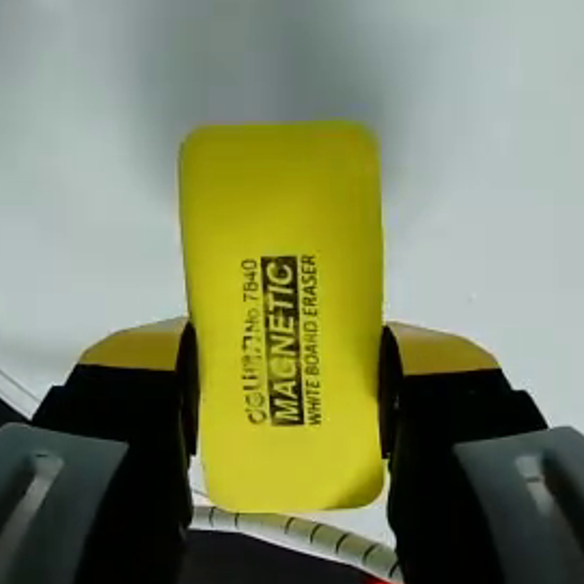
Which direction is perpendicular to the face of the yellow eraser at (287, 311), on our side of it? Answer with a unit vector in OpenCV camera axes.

(-0.03, 0.18, -0.98)

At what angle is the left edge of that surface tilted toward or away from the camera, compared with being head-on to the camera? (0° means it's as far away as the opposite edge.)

2 deg away from the camera

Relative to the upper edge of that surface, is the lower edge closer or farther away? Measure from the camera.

farther away

